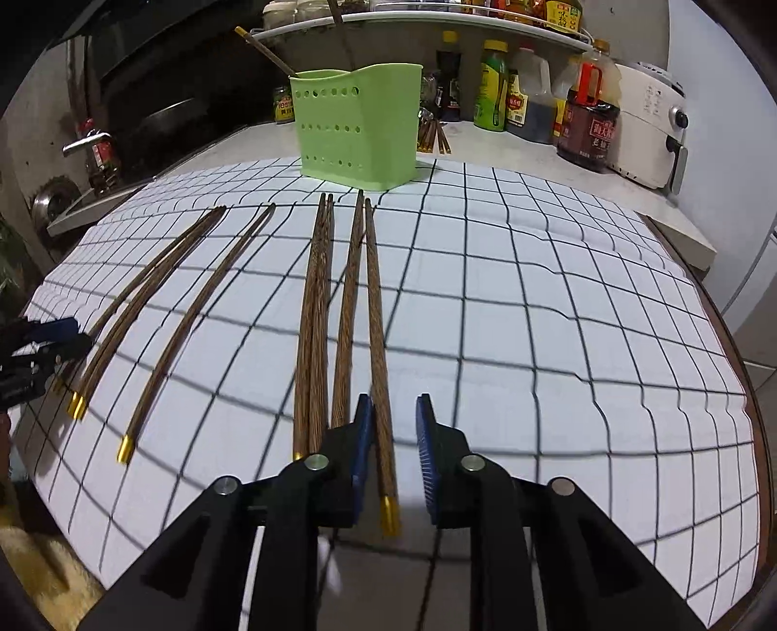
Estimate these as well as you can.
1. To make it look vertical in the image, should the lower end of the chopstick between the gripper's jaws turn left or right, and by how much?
turn it left by 4°
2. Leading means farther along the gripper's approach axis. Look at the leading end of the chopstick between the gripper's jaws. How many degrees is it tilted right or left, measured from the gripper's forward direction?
left by 6°
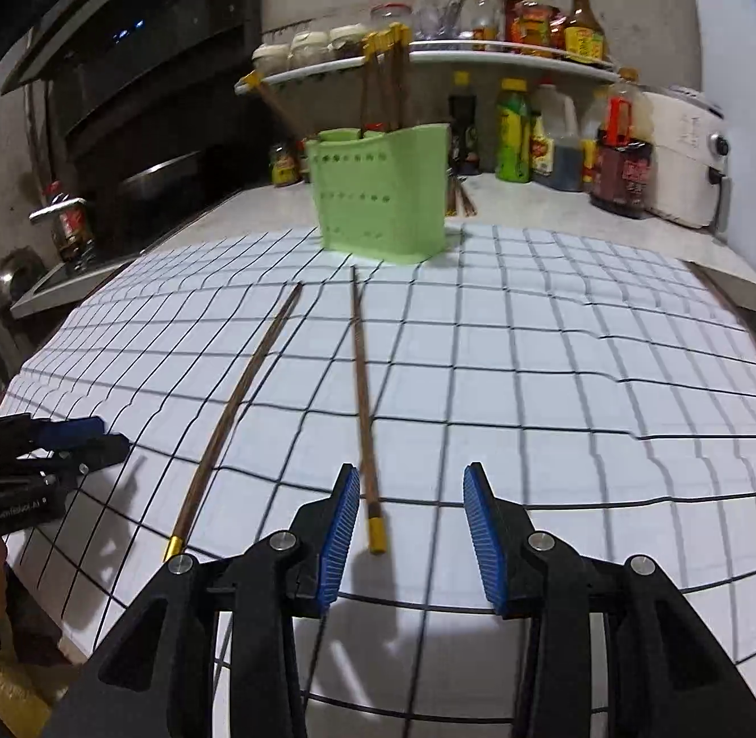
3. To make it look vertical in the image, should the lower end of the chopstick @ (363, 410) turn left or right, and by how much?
turn it left by 5°
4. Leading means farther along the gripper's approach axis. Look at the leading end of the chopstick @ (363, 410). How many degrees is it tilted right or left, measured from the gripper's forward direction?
left by 10°
